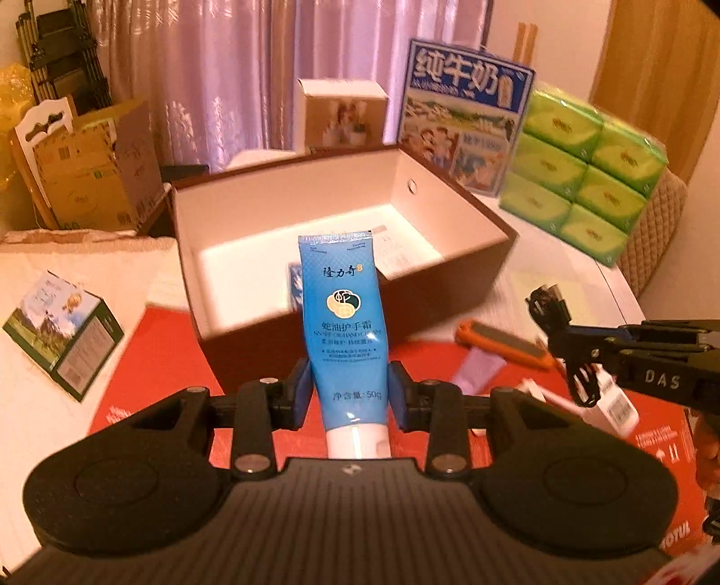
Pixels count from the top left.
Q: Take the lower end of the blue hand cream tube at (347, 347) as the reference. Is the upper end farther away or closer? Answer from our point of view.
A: Farther away.
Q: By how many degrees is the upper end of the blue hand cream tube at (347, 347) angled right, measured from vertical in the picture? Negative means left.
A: -6
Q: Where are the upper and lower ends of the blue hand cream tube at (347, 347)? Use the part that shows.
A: (335, 232) and (360, 461)
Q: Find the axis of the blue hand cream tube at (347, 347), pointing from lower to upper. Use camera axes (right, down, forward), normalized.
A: [-0.12, -0.87, 0.48]
